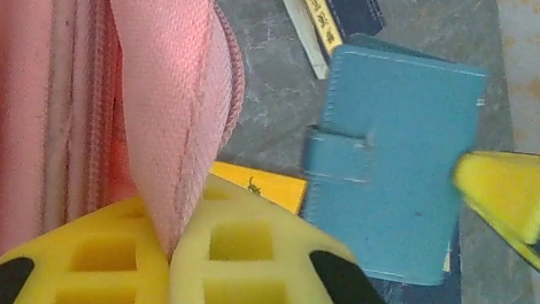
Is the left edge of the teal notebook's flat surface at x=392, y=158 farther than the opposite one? no
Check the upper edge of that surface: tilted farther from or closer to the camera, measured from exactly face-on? closer
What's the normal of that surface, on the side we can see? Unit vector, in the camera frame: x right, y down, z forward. x=0.25, y=0.26, z=-0.93
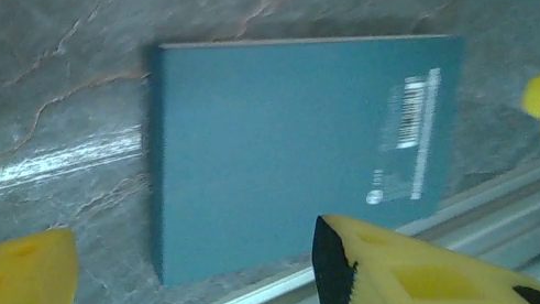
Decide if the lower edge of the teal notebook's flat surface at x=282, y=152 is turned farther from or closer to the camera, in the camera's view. farther
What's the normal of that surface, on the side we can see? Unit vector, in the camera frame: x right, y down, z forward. x=0.51, y=0.34, z=-0.79
